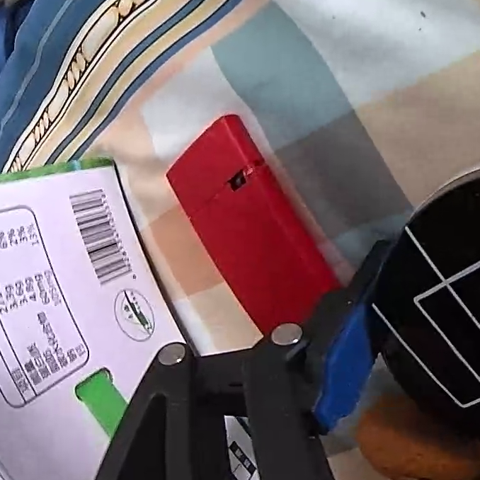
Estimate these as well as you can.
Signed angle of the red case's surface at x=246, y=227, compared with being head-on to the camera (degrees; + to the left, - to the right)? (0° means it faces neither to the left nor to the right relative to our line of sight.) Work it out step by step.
Normal (right, down, forward): (-0.60, 0.32, -0.73)
Result: 38
